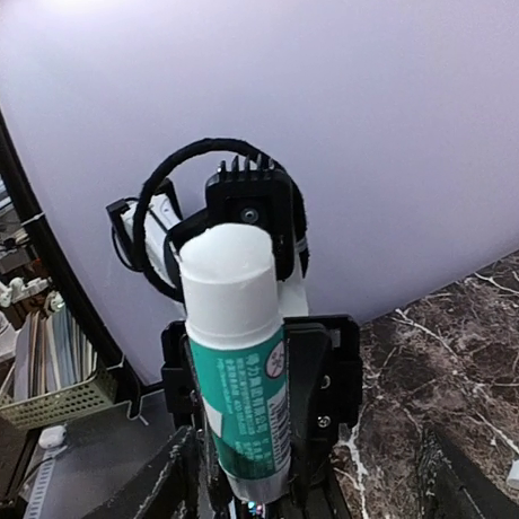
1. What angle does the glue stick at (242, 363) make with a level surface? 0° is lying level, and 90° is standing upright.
74°.
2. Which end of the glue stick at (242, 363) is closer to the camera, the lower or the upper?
Upper.
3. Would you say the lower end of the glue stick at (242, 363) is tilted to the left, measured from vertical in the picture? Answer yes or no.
No.
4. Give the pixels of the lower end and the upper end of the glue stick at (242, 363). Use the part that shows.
(267, 502) and (224, 224)
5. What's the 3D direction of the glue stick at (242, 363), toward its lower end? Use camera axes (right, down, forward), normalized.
(0.08, 0.94, 0.33)
